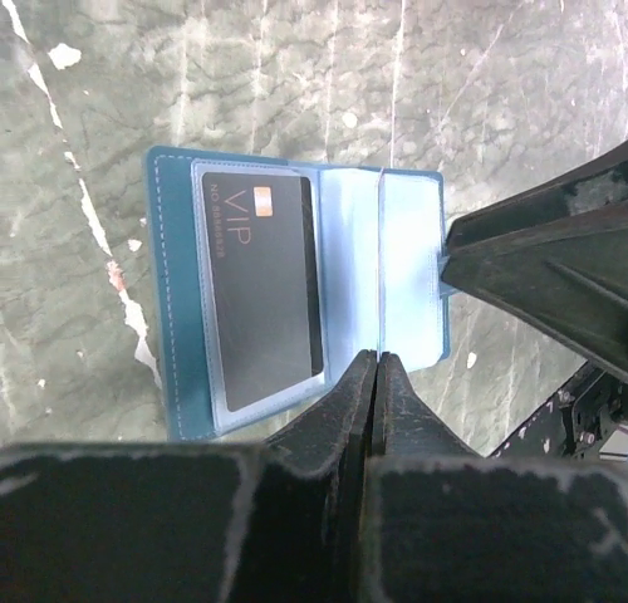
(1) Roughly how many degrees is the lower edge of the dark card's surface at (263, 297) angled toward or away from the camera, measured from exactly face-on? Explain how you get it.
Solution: Normal (right, down, forward): [0.61, 0.12, -0.78]
Result: away from the camera by 8 deg
